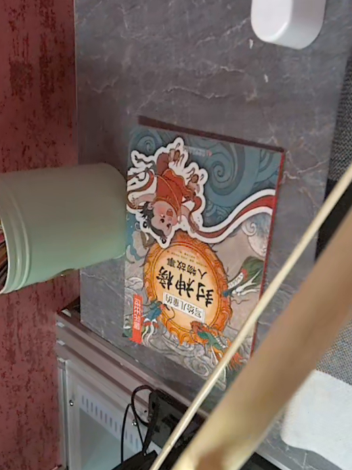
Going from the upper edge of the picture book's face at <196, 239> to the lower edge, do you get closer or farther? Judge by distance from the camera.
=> farther
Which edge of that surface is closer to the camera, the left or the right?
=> right
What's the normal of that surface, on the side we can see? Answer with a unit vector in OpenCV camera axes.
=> x=-0.63, y=0.21, z=-0.75
